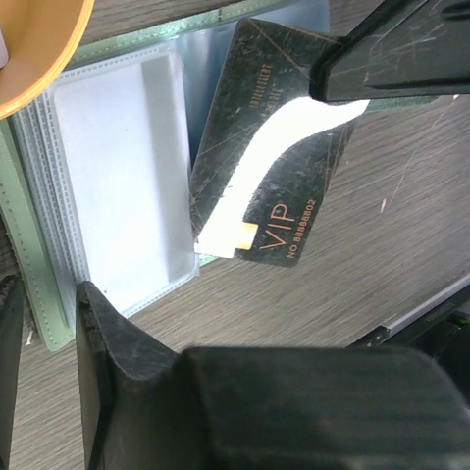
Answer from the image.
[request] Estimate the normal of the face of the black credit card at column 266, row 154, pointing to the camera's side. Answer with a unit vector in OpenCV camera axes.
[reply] (0.27, 0.30, -0.91)
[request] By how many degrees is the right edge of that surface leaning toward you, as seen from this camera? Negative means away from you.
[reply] -20
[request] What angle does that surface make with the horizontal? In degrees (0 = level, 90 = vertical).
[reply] 32 degrees.
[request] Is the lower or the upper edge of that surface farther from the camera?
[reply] Lower.
